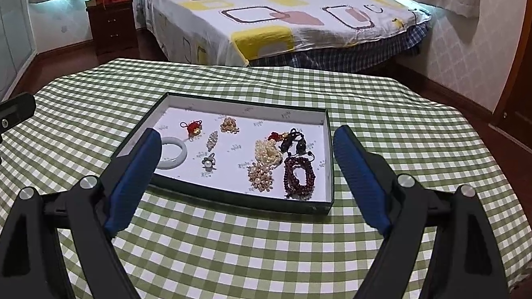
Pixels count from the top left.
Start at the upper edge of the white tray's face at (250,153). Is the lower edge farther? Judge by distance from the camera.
no

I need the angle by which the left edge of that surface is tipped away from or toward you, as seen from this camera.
0°

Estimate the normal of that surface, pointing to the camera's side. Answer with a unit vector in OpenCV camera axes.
[0.03, -0.70, -0.71]

